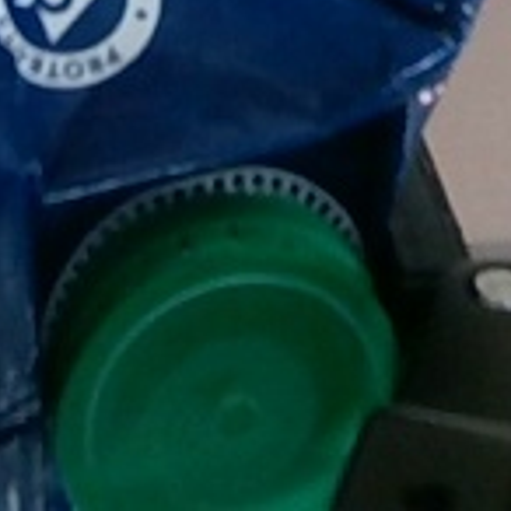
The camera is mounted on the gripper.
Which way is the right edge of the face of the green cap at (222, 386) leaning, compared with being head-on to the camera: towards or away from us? away
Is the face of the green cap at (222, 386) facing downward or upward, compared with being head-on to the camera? down
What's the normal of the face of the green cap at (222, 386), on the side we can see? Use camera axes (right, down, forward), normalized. [0.13, 0.61, -0.78]
